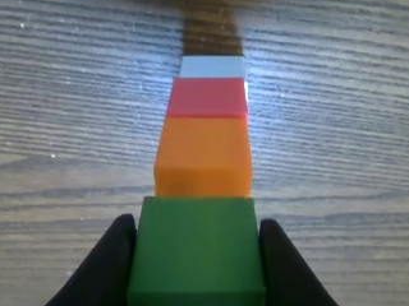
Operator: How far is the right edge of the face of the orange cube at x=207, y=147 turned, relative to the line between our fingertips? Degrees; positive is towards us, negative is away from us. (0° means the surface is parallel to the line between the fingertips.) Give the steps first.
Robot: Normal (right, down, forward): x=-0.03, y=-0.80, z=-0.61
Line between the fingertips: x=1.00, y=0.03, z=0.00
Result: 3
